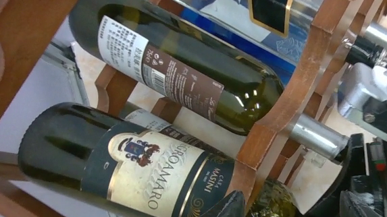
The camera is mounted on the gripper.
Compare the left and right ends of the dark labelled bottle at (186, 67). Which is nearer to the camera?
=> Right.
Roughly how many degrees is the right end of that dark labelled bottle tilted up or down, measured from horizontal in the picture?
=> Down by 26 degrees.
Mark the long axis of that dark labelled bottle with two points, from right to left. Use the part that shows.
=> (274, 109) and (71, 10)
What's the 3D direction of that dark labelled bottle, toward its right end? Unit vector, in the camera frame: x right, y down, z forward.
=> x=0.84, y=0.41, z=-0.37
